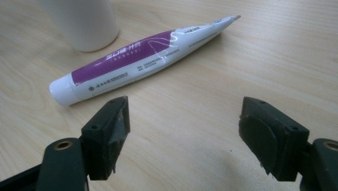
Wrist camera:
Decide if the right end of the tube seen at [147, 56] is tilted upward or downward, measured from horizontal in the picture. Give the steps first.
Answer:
Ends: right [239, 17]; left [54, 97]
Result: up
